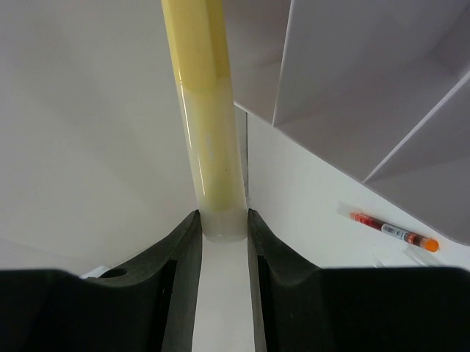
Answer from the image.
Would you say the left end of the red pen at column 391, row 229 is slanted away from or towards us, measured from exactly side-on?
away from us
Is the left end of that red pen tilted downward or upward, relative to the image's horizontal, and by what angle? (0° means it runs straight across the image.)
21° upward
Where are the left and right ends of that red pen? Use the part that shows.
column 350, row 213 and column 438, row 248
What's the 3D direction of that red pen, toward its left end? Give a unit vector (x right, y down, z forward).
(-0.23, -0.11, 0.97)
